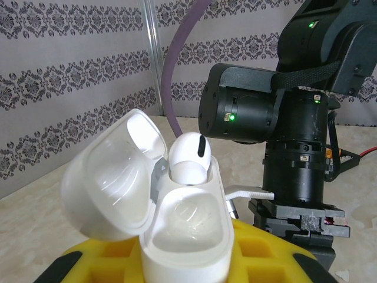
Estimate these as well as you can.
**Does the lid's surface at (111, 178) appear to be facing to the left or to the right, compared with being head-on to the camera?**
right

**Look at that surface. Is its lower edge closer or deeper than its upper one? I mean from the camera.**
closer

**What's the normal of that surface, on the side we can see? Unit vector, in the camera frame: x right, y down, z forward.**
[0.79, -0.54, -0.30]

